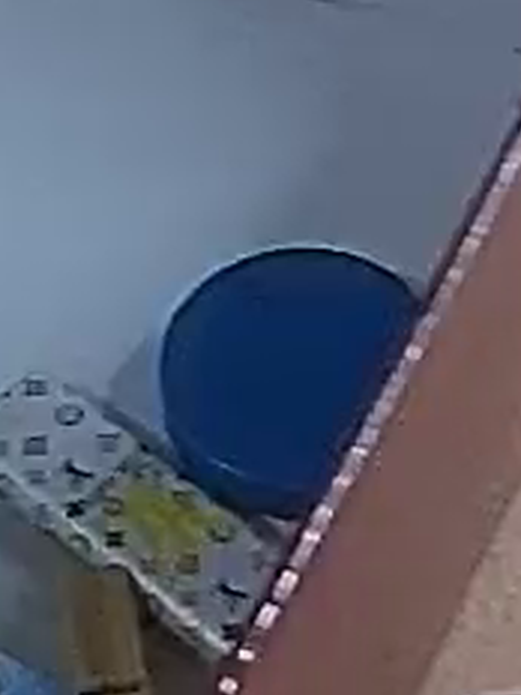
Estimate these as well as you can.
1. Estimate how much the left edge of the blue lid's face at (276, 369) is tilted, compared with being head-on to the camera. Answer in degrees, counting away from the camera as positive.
2
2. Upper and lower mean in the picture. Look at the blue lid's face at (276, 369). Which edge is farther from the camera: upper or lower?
the upper edge
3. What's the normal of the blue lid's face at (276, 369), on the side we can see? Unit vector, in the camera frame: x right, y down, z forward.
x=-0.04, y=-0.55, z=-0.84
